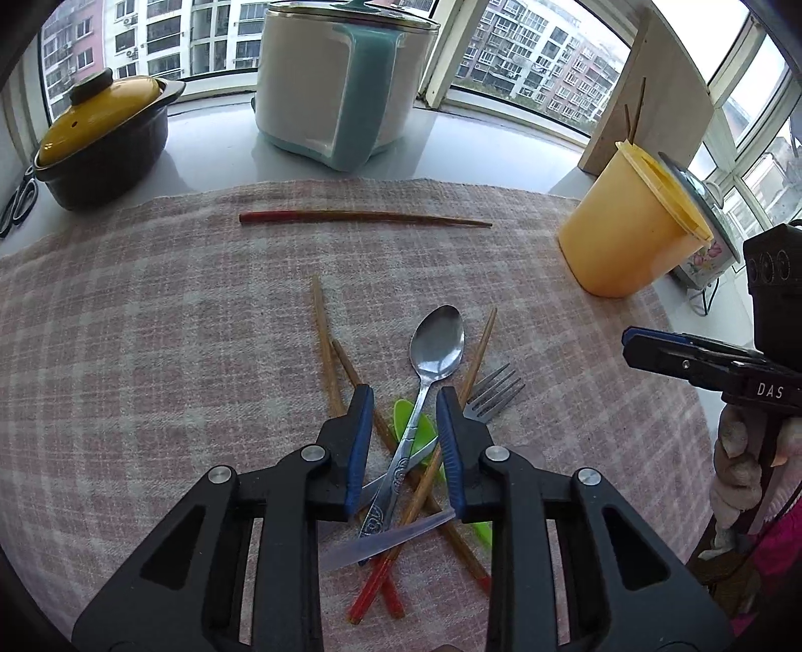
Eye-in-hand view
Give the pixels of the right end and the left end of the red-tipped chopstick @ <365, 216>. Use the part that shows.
<491, 225> and <239, 218>

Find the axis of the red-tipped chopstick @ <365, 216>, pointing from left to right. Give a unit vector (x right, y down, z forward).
(0.94, -0.07, 0.34)

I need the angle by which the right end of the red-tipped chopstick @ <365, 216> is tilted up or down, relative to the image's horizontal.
2 degrees down

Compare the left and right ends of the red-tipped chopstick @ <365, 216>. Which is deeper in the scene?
right

